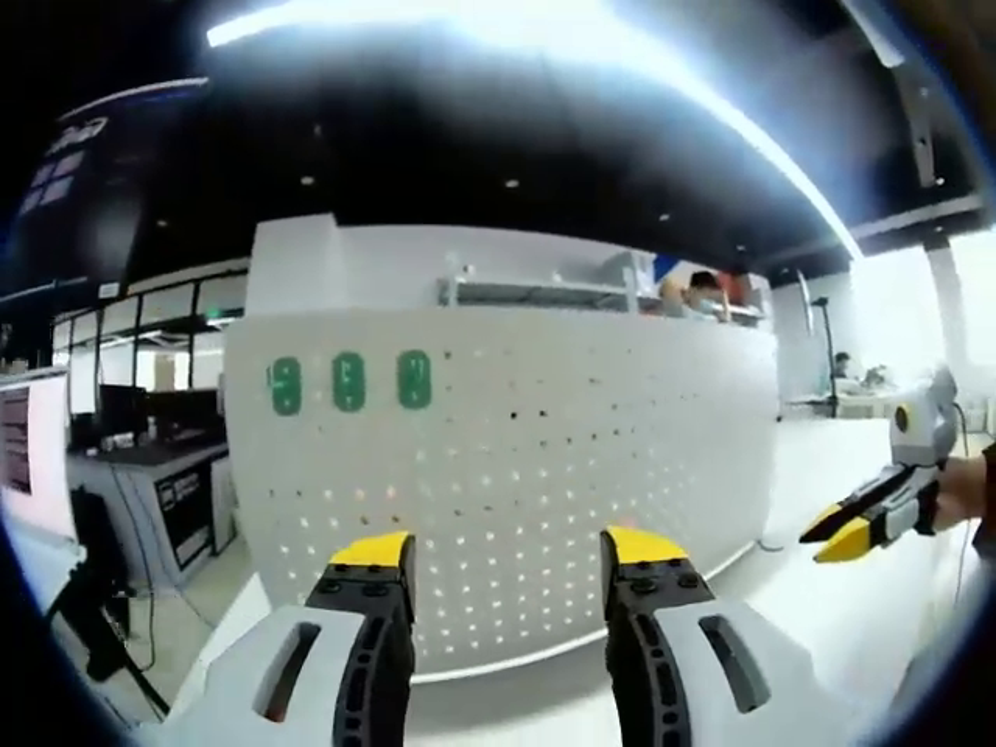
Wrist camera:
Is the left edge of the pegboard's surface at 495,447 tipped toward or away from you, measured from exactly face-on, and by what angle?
Toward me by 17 degrees.
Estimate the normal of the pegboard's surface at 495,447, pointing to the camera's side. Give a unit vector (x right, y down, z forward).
(0.29, -0.05, -0.95)
